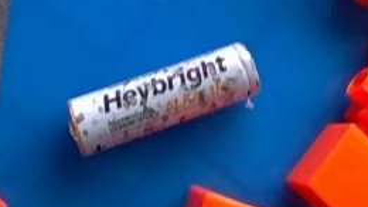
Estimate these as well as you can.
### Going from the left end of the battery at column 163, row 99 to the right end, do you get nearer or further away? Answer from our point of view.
further away

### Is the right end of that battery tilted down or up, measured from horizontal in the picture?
up

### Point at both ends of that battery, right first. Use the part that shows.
column 255, row 66 and column 70, row 133

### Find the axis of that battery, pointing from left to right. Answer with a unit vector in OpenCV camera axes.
x=0.92, y=-0.34, z=0.18

